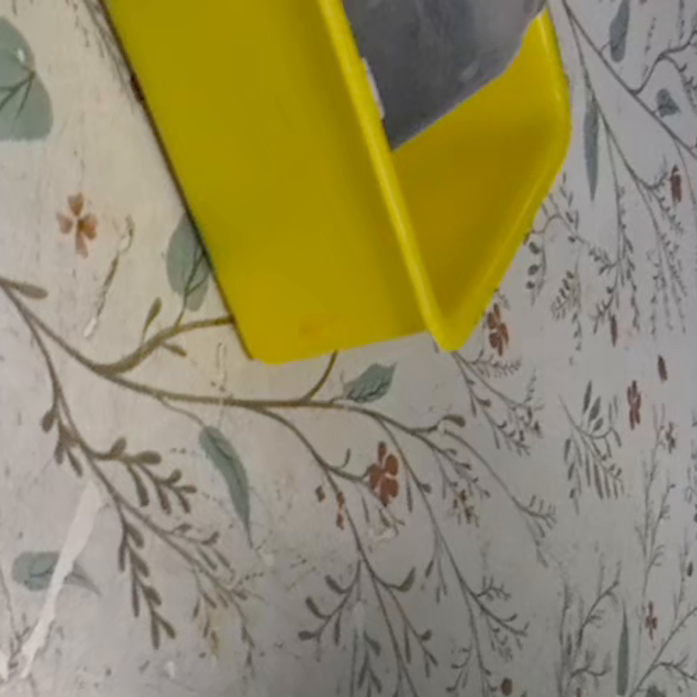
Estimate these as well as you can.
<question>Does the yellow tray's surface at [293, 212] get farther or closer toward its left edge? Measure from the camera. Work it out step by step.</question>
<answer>Normal (right, down, forward): x=-0.44, y=0.52, z=-0.73
Result: Farther</answer>
